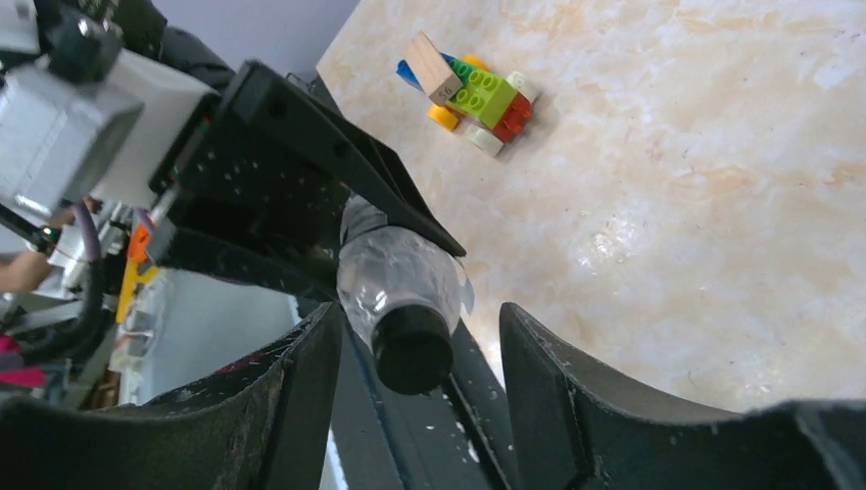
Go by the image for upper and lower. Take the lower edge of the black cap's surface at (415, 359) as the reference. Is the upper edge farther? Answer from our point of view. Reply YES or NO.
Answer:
NO
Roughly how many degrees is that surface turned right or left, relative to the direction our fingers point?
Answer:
Right by 7°
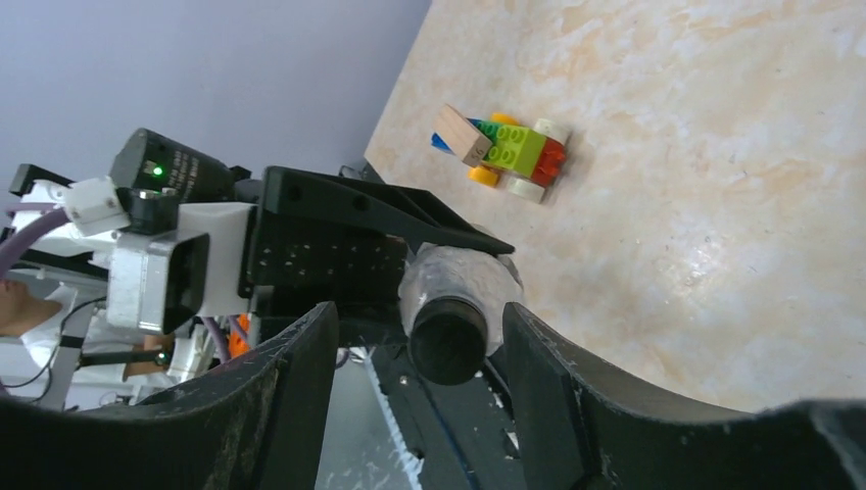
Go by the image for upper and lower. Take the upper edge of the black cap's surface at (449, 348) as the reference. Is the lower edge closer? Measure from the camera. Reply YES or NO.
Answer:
NO
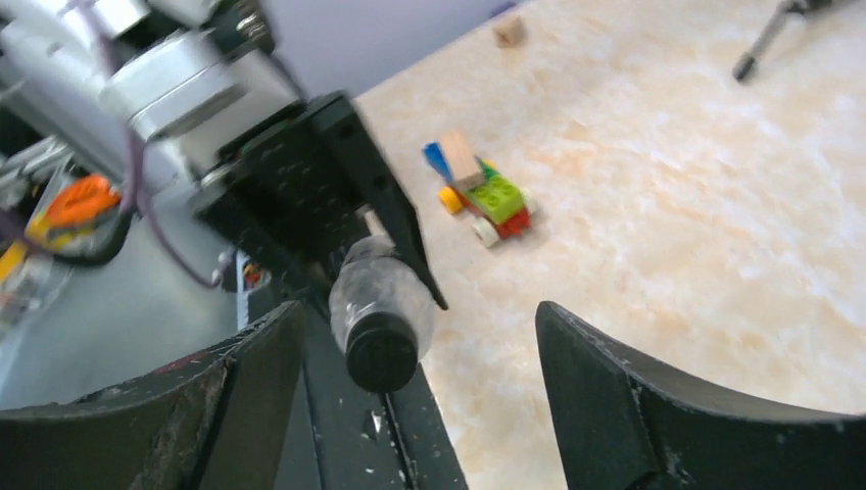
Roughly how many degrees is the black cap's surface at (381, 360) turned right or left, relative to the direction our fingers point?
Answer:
Right by 7°
